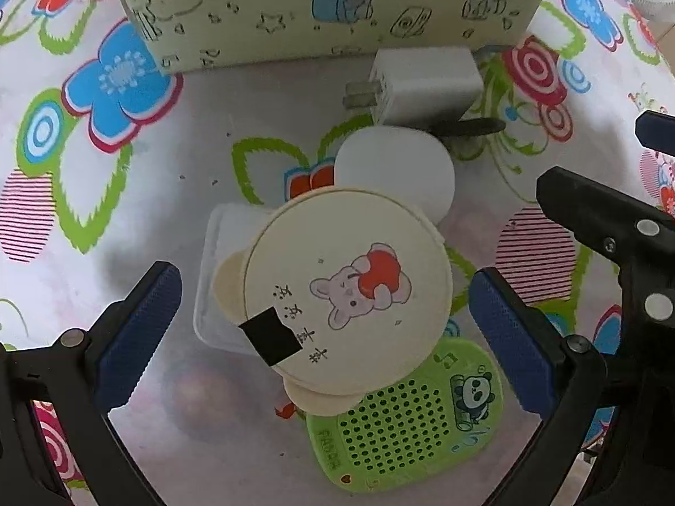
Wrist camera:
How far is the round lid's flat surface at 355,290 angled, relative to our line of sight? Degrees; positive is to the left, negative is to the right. -8
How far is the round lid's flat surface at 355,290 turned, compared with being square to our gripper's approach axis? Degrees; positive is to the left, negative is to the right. -2
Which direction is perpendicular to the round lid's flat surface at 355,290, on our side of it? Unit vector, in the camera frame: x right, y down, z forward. (0.09, -0.08, -0.99)
